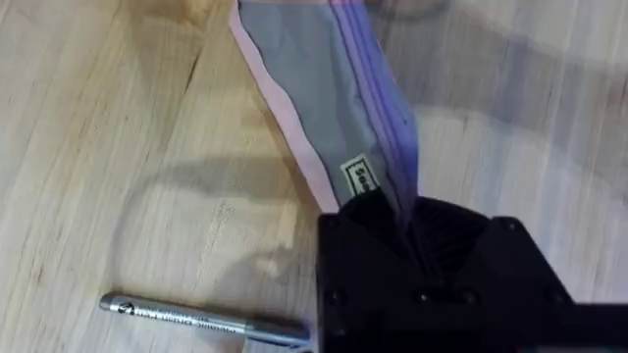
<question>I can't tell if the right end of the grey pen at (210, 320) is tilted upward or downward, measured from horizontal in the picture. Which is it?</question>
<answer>Downward</answer>
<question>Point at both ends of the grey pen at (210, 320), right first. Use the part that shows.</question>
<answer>(309, 339) and (101, 299)</answer>
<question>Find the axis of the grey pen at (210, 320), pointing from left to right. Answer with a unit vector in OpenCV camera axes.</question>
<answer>[0.98, 0.21, 0.04]</answer>
